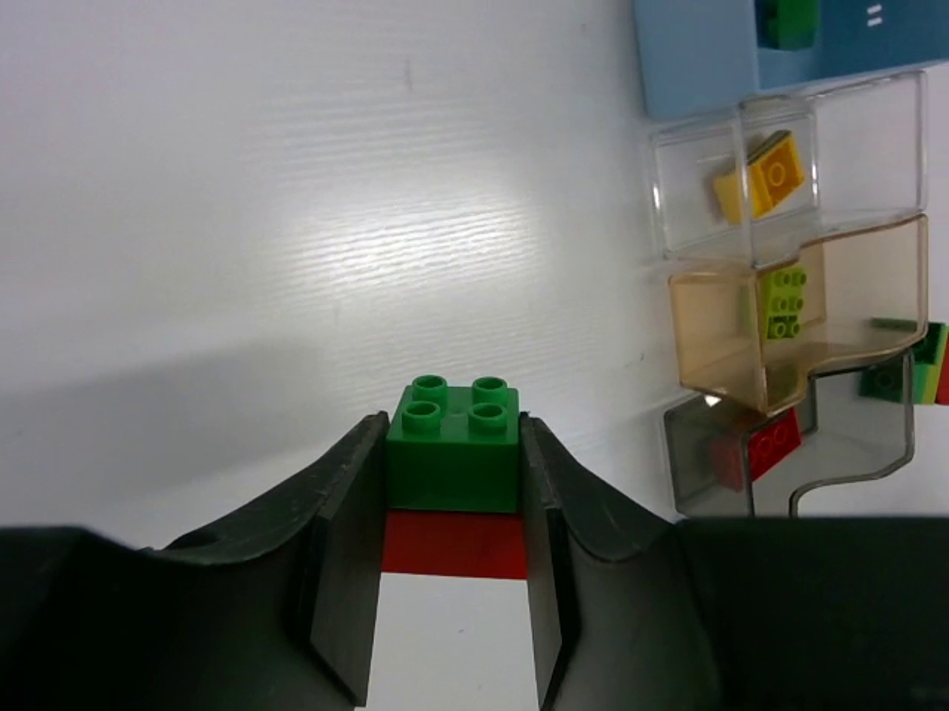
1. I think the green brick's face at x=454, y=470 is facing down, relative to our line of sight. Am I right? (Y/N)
Y
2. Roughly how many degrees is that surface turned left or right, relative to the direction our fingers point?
Left by 4°.
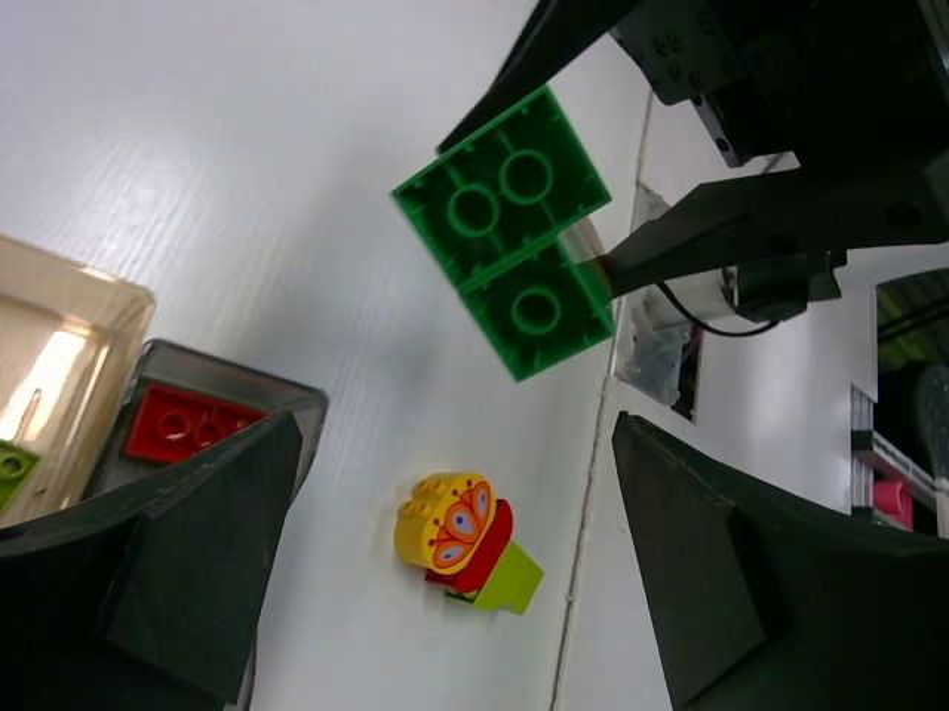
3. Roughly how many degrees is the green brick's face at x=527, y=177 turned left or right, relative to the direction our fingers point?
Left by 13°.
